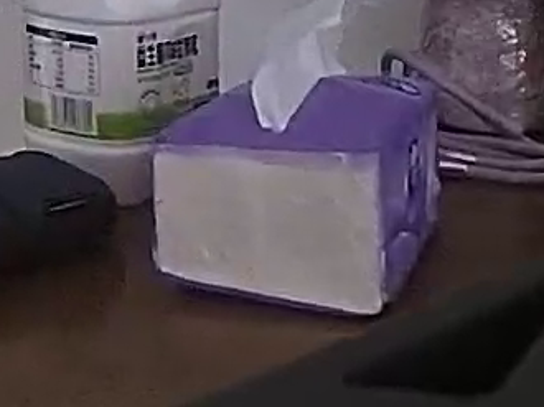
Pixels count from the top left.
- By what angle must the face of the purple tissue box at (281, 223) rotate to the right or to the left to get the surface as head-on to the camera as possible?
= Turn it 19 degrees to the right.
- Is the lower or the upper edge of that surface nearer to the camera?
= The upper edge.
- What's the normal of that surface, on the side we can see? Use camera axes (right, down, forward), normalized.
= [-0.32, 0.27, -0.91]
